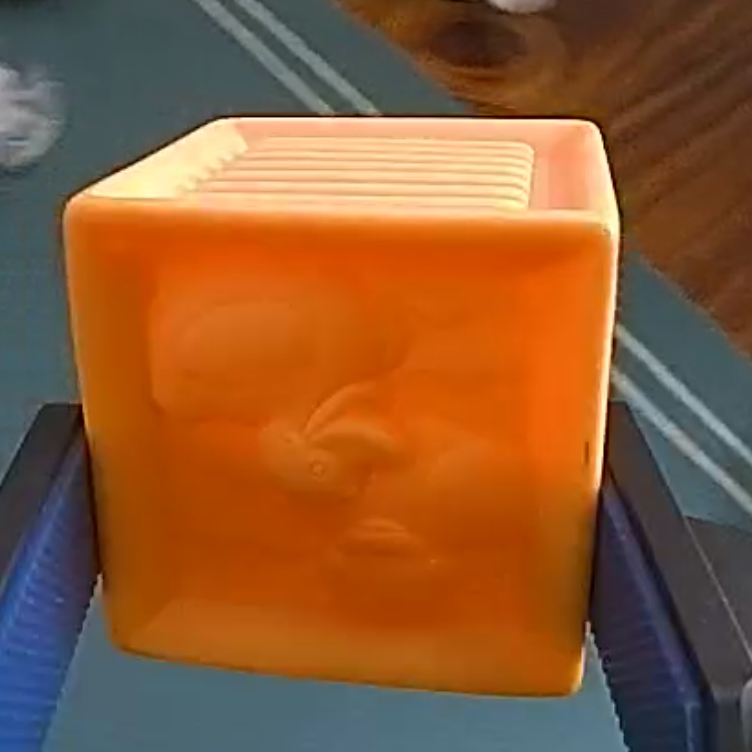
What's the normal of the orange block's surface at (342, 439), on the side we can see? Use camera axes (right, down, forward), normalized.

(-0.14, 0.37, -0.92)

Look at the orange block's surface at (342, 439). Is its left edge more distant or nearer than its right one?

More distant.

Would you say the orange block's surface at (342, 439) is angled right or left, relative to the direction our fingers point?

Left.

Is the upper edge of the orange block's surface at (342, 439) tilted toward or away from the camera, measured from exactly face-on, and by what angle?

Toward by 25°.

